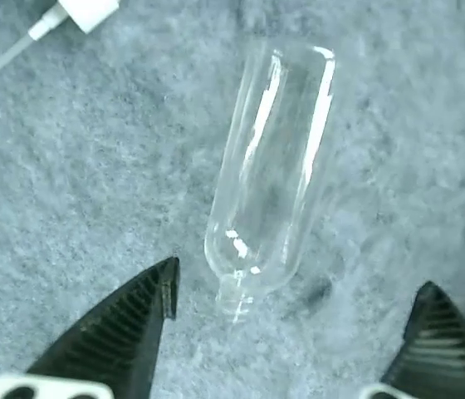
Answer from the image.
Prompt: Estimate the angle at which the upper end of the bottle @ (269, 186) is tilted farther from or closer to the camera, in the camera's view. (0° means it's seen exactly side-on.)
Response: Closer by 10°

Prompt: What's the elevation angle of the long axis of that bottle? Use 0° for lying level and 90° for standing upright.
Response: 0°

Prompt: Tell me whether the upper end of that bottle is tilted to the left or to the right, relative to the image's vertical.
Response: Right

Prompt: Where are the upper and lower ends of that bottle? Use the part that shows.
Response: (300, 42) and (241, 323)

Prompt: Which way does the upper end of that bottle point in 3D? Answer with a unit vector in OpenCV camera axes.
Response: (0.18, -0.96, -0.20)

